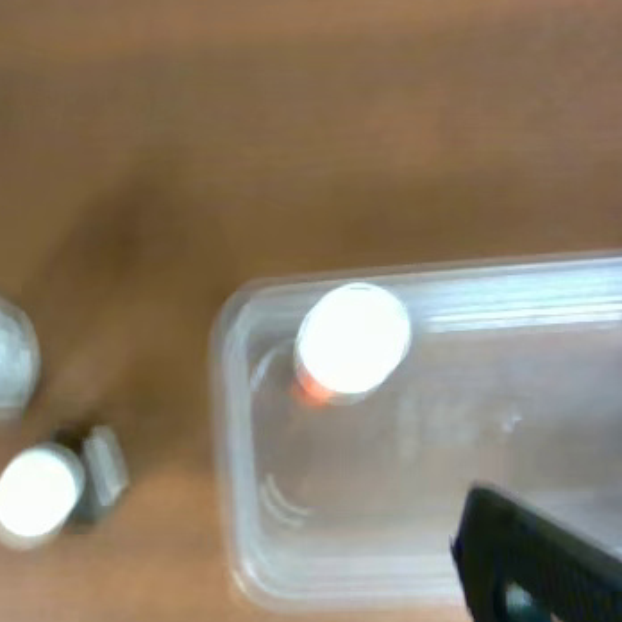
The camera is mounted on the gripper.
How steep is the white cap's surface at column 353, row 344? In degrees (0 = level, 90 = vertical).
2°.
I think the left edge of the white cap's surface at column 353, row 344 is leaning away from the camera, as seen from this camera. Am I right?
No.
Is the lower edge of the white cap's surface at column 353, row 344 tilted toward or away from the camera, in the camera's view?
Toward.
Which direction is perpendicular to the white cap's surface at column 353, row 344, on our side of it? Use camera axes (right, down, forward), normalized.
x=0.09, y=-0.21, z=-0.97
